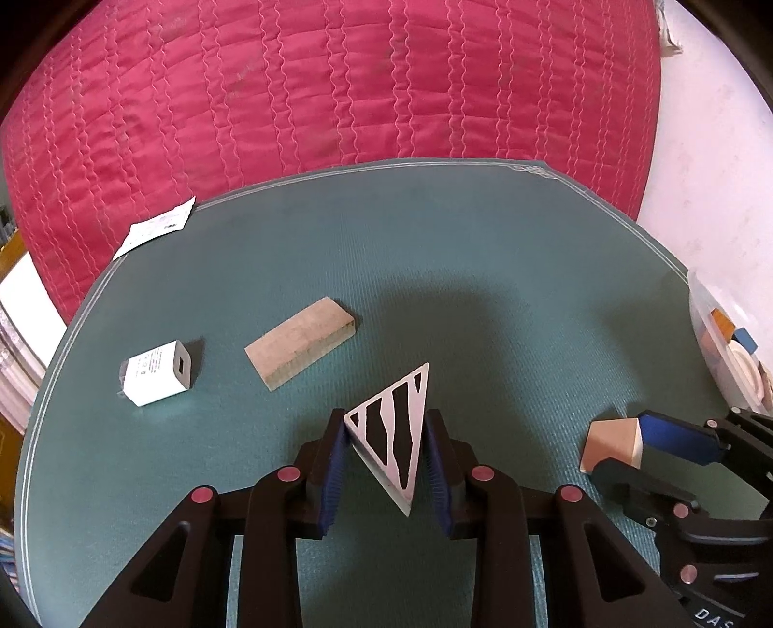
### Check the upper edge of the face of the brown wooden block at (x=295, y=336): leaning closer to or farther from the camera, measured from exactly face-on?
Farther from the camera.

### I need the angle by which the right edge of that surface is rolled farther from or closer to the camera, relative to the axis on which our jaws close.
1 deg closer to the camera.

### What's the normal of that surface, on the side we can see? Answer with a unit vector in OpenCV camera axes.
[-0.01, -0.69, -0.73]

